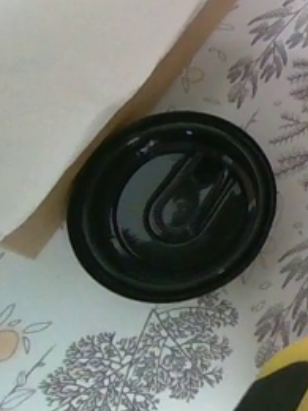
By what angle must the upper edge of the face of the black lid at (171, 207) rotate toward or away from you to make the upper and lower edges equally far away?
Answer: turn it toward me by 5 degrees
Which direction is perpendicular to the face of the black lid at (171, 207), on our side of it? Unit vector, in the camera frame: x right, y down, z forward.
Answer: x=-0.01, y=-0.10, z=-1.00
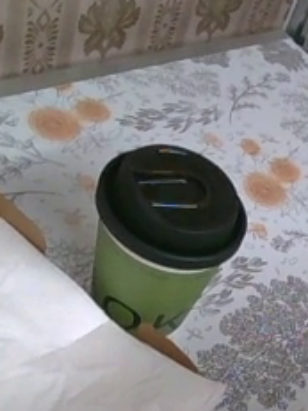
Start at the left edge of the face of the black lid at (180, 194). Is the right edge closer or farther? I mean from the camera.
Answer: farther
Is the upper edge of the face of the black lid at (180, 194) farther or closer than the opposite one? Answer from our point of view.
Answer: farther
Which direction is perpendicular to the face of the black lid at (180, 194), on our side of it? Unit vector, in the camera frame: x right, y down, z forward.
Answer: x=0.29, y=-0.66, z=-0.69
